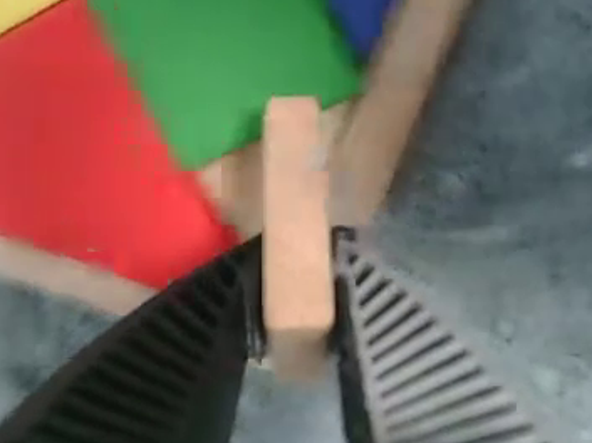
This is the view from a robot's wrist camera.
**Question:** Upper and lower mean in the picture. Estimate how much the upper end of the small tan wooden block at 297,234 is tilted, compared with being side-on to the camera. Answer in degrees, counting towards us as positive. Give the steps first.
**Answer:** Ends: upper 292,97; lower 301,378
Axis, lower to upper (right, down, forward): [-0.03, -0.95, 0.30]
Result: -17

